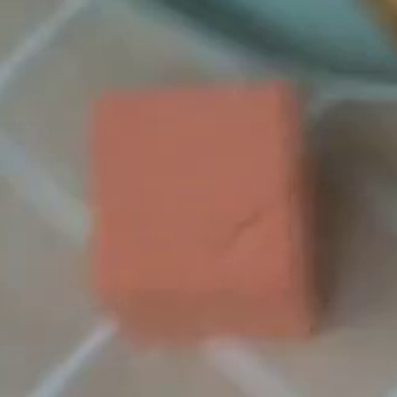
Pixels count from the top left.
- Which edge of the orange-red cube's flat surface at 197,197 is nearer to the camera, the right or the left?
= right
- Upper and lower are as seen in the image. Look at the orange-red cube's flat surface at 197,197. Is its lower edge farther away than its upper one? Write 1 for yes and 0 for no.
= 0
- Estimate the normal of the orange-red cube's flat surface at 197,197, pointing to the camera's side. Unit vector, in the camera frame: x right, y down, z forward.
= [-0.13, -0.32, -0.94]
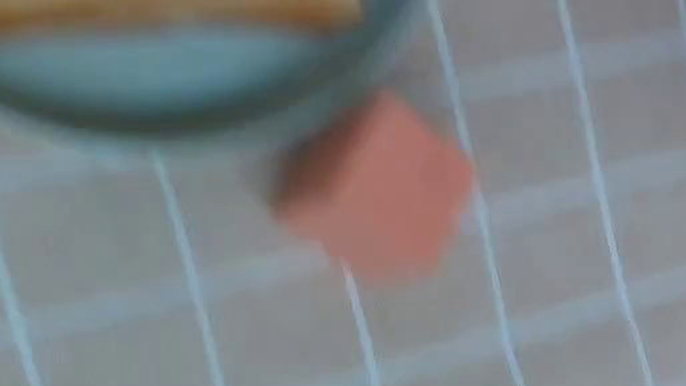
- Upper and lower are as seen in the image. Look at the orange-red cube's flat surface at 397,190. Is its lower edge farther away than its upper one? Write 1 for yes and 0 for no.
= 0
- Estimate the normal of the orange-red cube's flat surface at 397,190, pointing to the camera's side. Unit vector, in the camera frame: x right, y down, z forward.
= [0.48, -0.17, -0.86]
